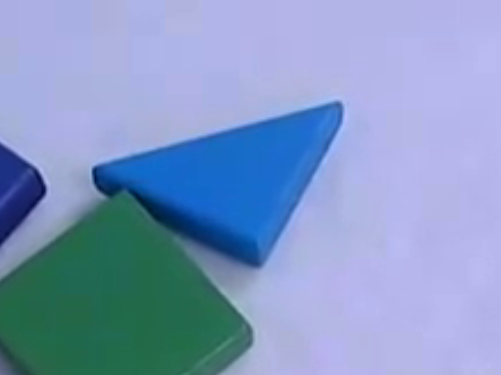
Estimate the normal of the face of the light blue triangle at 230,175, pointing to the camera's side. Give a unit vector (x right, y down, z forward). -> [-0.06, -0.56, -0.83]
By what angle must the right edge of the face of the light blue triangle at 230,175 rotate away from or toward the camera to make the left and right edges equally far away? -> turn it 5 degrees away from the camera
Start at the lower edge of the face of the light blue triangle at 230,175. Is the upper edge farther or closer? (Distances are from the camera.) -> farther
